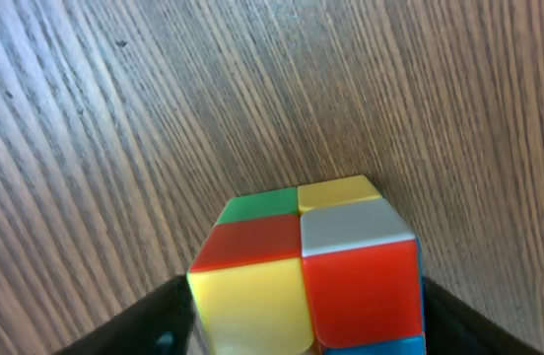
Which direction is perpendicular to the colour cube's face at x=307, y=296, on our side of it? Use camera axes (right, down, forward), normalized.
[-0.09, 0.24, -0.97]
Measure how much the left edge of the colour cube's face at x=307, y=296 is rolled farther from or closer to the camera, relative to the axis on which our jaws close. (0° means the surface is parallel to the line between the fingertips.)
0°
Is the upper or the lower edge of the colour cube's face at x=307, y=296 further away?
Lower
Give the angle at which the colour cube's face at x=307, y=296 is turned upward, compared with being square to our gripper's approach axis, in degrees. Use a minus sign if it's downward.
12
